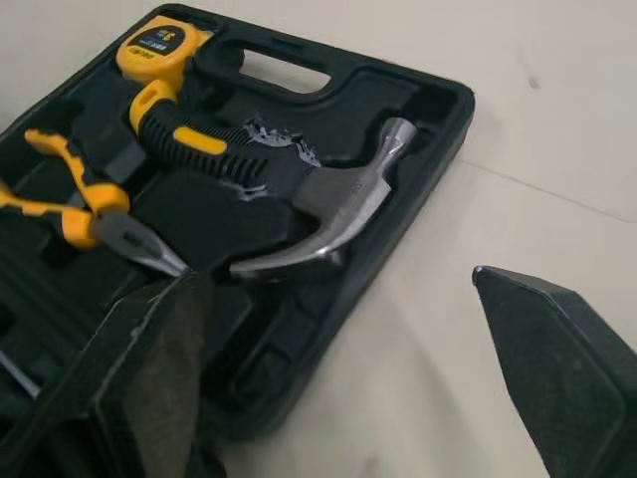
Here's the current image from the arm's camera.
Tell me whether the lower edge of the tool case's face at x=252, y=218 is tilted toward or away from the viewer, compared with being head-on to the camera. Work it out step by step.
Normal (right, down, forward): [-0.18, -0.47, -0.86]
Result: toward
